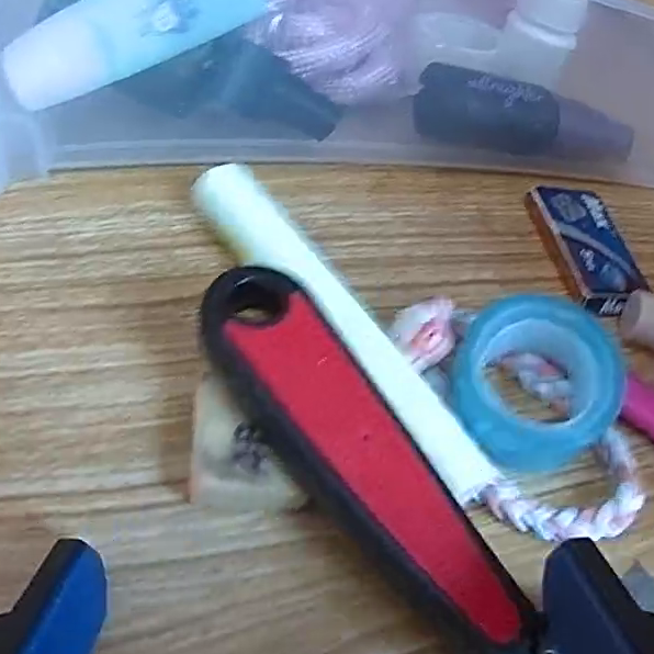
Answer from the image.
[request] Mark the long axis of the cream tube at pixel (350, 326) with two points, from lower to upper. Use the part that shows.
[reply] (486, 489) and (211, 166)
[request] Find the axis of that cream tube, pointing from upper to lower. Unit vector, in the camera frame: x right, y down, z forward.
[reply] x=0.59, y=0.70, z=-0.40
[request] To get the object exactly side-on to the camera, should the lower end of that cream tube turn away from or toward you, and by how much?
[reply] turn it away from me by 25 degrees
